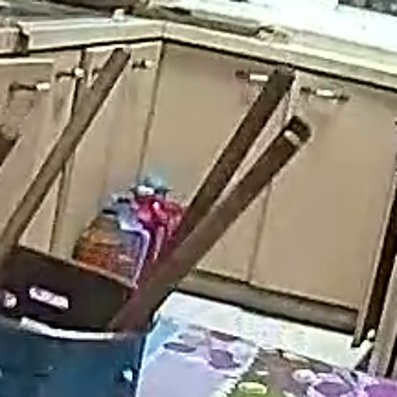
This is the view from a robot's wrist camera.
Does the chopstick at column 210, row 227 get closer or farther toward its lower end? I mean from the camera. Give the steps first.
Ends: lower column 112, row 331; upper column 308, row 124
Axis, upper to lower (right, down, forward): [-0.66, 0.71, 0.25]
Result: Farther
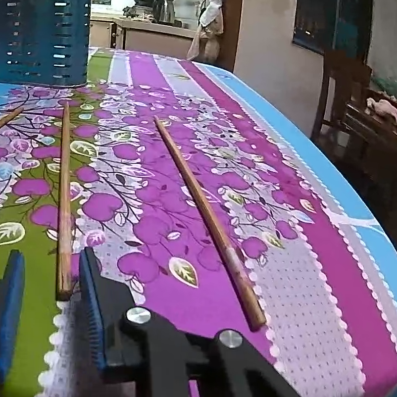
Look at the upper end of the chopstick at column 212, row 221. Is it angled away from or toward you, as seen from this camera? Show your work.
Ends: upper column 153, row 118; lower column 259, row 329
Axis, lower to upper (right, down, forward): [-0.33, -0.59, 0.73]
Result: Away from me
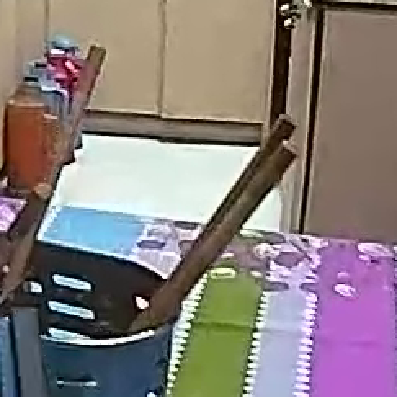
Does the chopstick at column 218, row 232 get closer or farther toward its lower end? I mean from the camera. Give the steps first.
Ends: lower column 138, row 337; upper column 294, row 126
Axis, upper to lower (right, down, forward): [-0.56, 0.77, 0.31]
Result: Farther
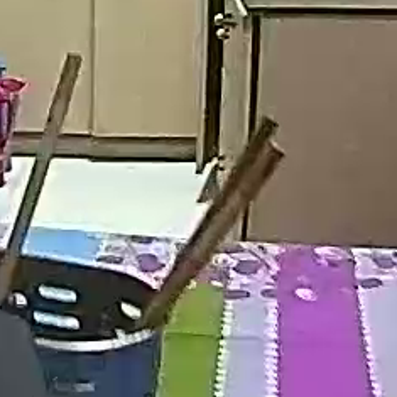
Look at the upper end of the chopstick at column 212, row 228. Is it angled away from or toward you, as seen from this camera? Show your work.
Ends: upper column 280, row 125; lower column 140, row 330
Axis, lower to upper (right, down, forward): [0.55, -0.82, -0.18]
Result: Toward me
